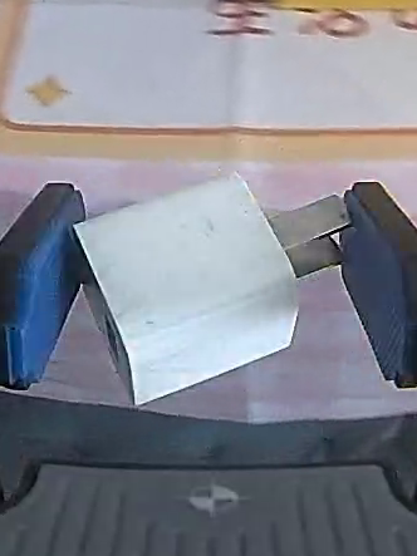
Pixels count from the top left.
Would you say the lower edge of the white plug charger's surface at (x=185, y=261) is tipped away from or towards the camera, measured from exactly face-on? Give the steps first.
Normal (right, down, forward): [0.05, -0.51, -0.86]
Result: towards the camera
